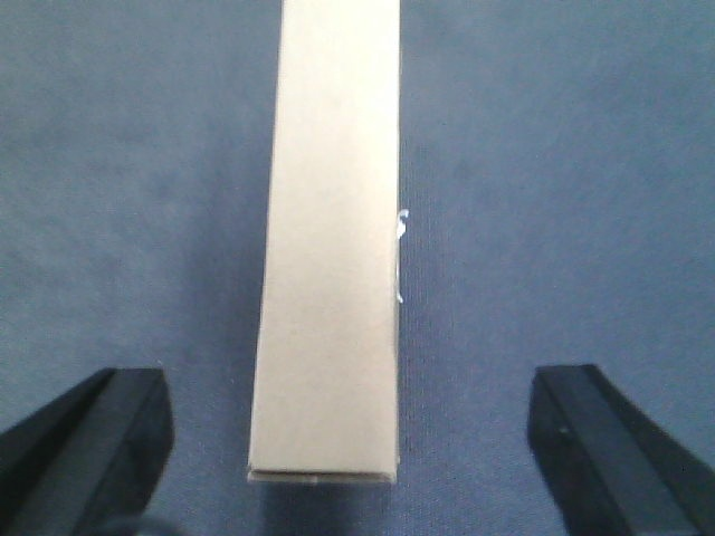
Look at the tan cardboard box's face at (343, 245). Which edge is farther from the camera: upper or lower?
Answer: upper
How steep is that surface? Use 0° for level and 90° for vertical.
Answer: 4 deg
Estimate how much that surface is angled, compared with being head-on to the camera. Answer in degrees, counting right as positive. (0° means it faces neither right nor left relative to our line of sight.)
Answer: -6
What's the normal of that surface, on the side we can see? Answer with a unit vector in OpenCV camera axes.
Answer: [-0.07, -0.27, -0.96]
